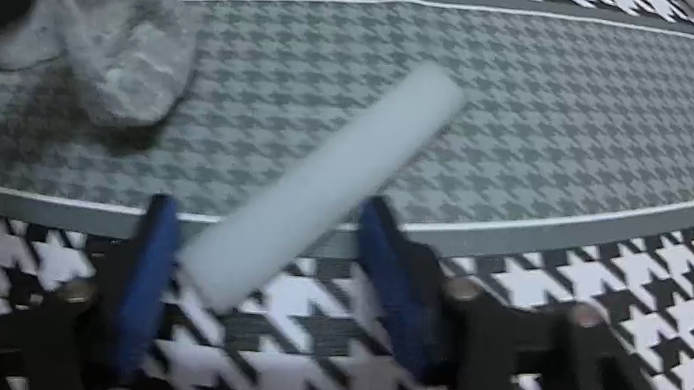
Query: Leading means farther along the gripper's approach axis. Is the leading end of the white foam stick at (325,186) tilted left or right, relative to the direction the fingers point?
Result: right
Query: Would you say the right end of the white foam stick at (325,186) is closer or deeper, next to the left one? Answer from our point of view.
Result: deeper
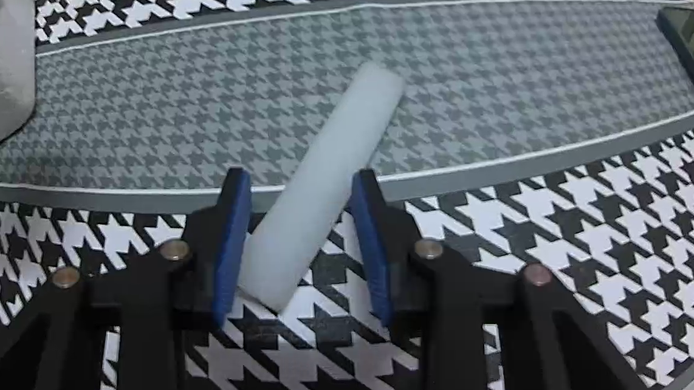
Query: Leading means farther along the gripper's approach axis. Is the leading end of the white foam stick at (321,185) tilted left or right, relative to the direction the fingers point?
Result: right
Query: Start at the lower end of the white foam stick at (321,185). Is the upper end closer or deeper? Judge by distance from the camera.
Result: deeper
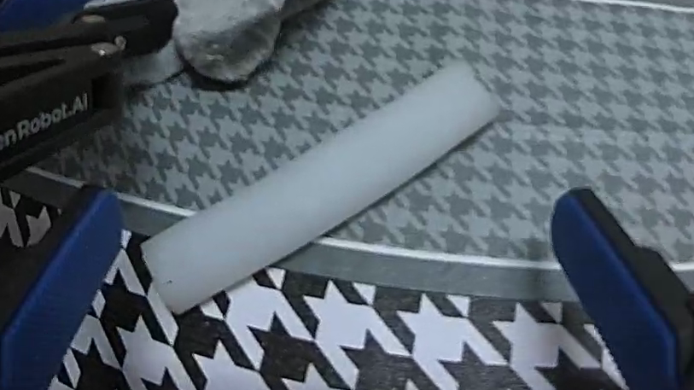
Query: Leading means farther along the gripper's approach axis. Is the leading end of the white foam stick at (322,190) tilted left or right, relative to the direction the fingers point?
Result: right
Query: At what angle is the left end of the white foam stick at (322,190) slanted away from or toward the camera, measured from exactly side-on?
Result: toward by 7°
